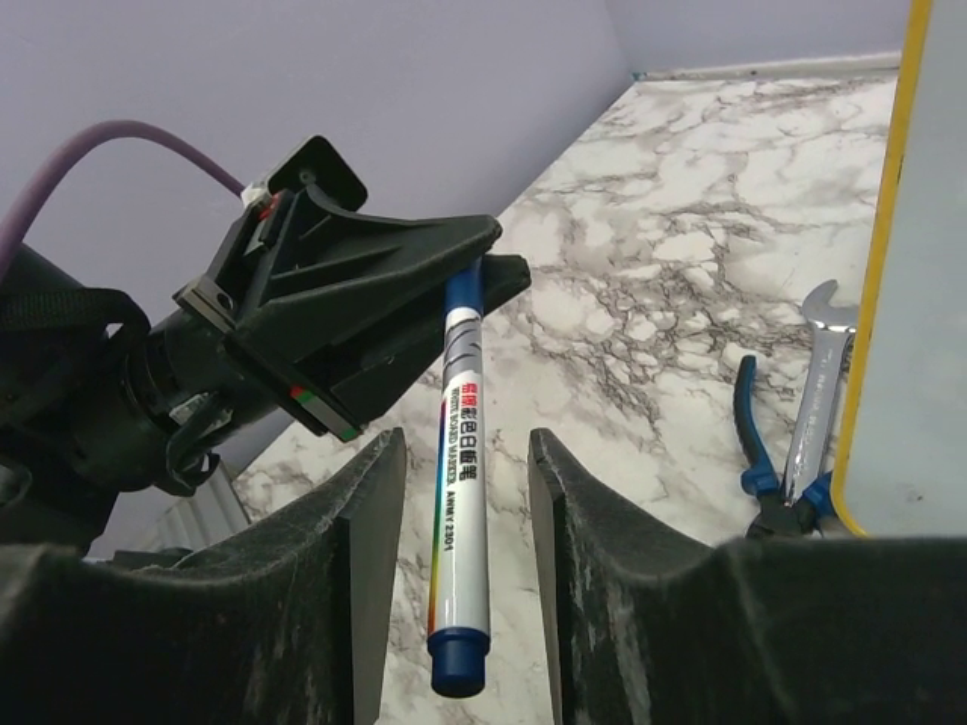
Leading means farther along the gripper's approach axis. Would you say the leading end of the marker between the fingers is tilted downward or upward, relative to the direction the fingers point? Down.
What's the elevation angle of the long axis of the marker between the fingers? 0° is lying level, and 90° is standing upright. 6°.
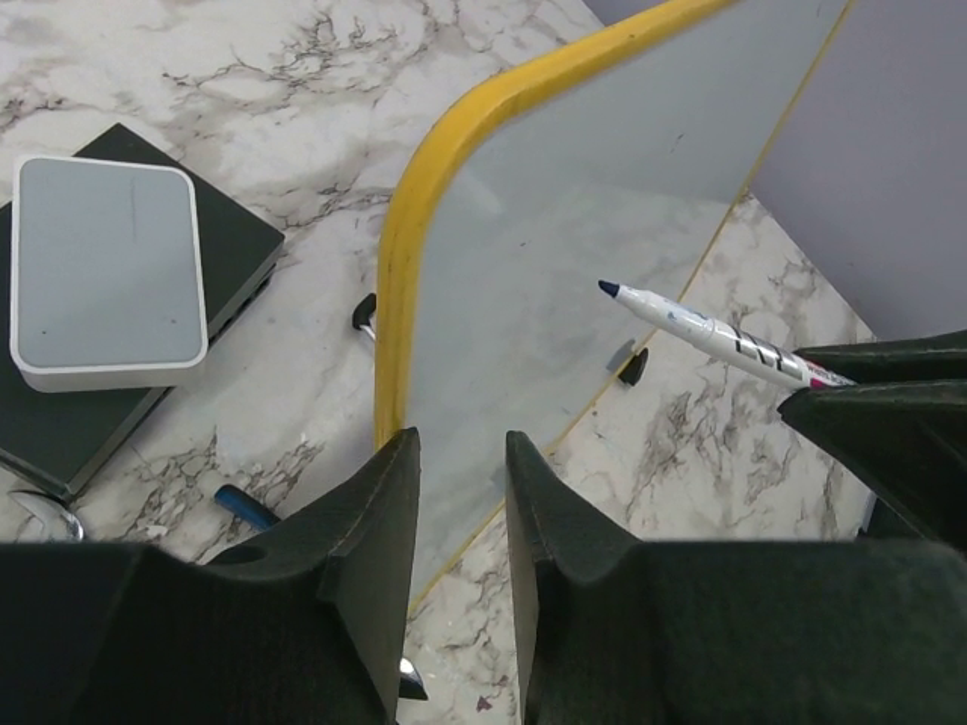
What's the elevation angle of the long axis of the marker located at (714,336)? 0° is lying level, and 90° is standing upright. 5°.
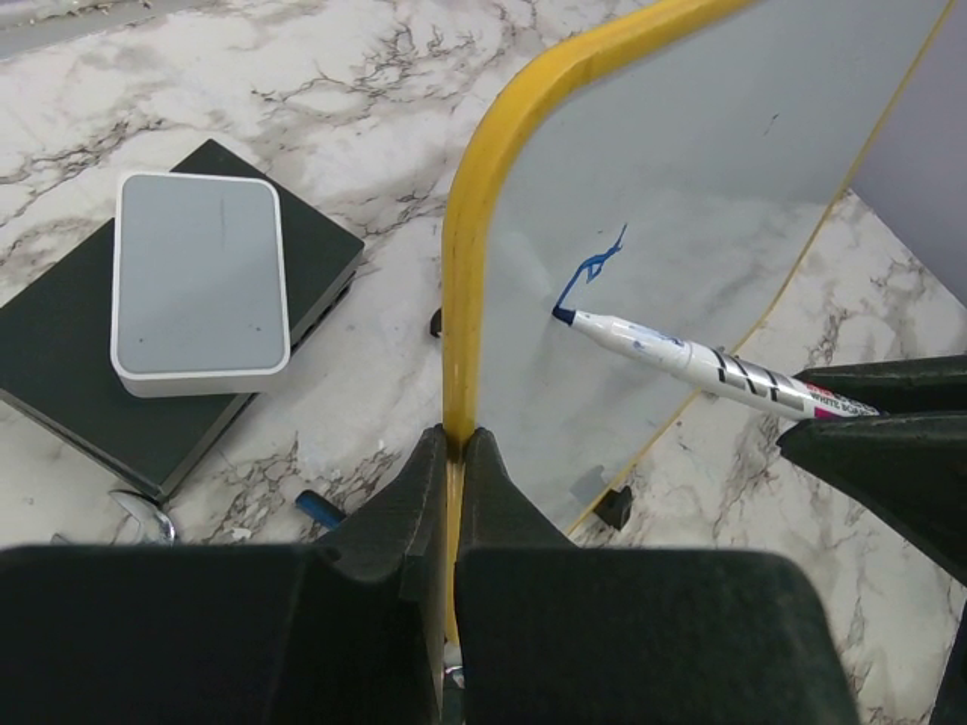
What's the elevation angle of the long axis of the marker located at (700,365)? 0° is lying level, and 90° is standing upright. 6°.
